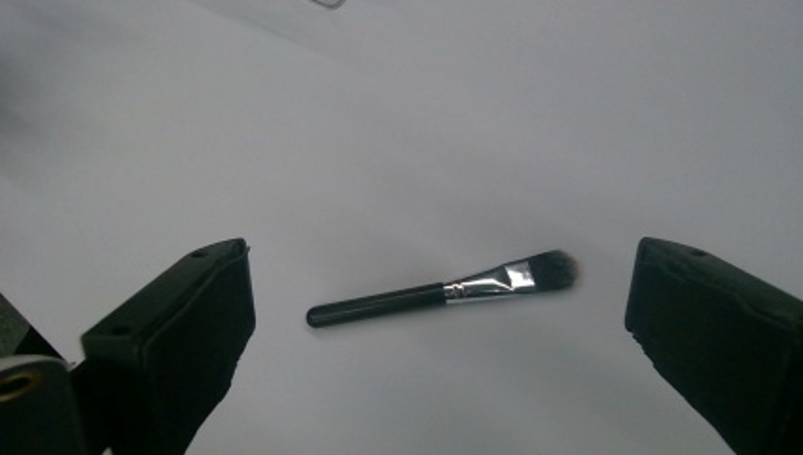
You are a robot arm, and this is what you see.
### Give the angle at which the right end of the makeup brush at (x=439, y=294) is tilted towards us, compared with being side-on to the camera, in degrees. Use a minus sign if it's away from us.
2

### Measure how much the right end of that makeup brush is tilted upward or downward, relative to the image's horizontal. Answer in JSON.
{"direction": "up", "degrees": 11}

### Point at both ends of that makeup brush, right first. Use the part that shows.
(x=577, y=267) and (x=307, y=319)

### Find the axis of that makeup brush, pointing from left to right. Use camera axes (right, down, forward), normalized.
[0.98, -0.20, -0.09]

